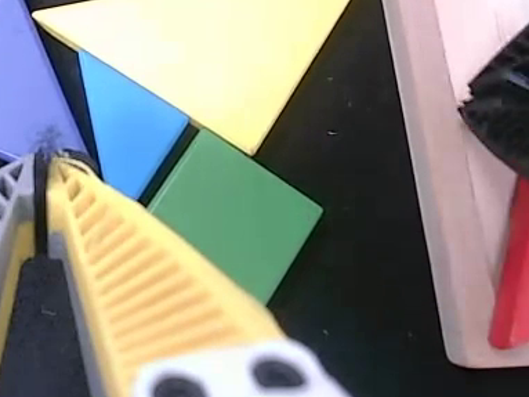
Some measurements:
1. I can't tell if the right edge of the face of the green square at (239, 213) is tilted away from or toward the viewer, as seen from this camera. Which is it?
Away
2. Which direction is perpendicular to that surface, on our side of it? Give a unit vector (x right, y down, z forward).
(0.27, -0.05, -0.96)
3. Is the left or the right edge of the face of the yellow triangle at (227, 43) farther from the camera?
The right edge
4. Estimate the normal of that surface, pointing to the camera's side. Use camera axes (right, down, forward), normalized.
(0.24, -0.07, -0.97)
